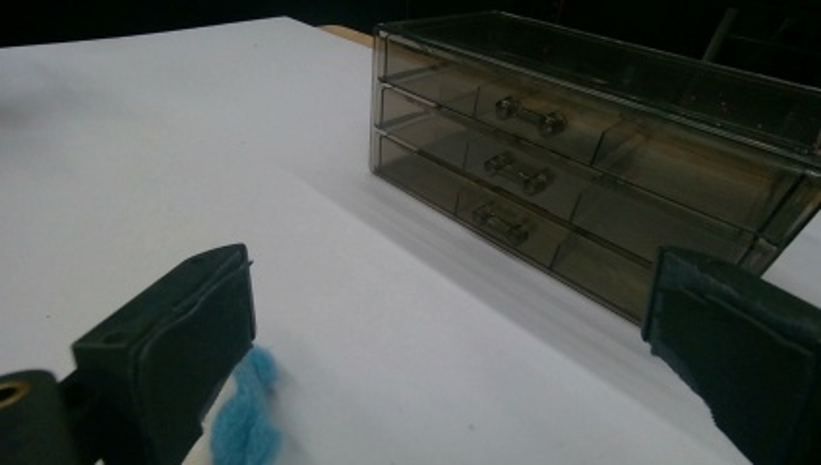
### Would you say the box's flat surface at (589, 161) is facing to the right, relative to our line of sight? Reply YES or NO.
NO

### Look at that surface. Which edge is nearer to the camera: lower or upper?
the upper edge

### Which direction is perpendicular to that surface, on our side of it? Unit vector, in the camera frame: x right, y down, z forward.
x=-0.67, y=0.37, z=-0.65

